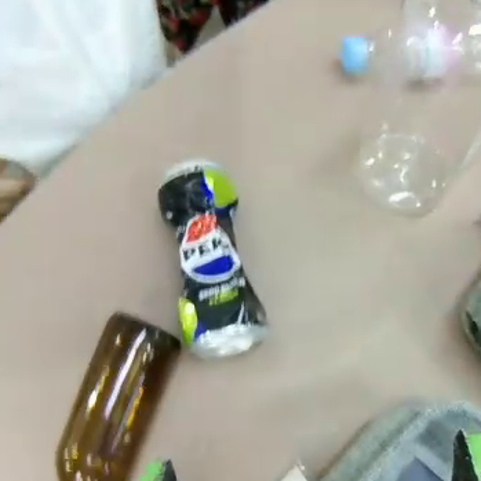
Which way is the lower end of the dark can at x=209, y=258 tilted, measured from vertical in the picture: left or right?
right
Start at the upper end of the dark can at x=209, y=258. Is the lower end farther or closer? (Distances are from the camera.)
closer
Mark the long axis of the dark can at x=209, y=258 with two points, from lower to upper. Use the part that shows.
x=226, y=356 and x=193, y=160
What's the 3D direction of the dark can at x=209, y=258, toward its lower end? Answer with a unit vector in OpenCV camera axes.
(0.17, 0.91, -0.38)
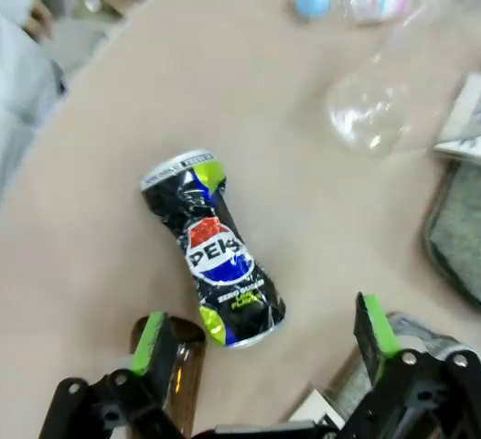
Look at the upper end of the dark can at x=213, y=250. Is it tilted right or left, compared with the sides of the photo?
left
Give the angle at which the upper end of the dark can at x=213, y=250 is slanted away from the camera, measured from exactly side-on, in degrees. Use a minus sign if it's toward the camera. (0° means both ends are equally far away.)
-9
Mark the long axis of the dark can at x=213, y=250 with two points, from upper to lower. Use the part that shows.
x=175, y=157 and x=254, y=341
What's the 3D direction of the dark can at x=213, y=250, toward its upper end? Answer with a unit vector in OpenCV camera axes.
(-0.38, -0.92, -0.09)
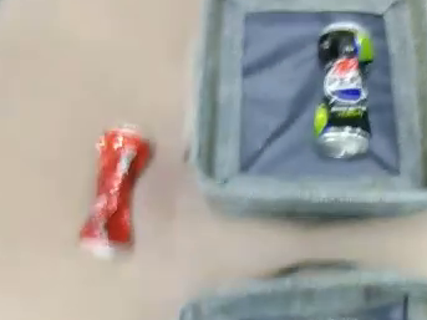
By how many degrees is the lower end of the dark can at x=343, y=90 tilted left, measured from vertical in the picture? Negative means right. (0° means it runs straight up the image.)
1
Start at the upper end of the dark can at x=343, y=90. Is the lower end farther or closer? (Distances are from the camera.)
closer
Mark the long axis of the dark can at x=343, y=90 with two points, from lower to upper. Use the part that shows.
x=342, y=158 and x=344, y=22
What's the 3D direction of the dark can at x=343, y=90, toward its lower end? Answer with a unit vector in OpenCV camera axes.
(-0.11, 0.93, -0.36)
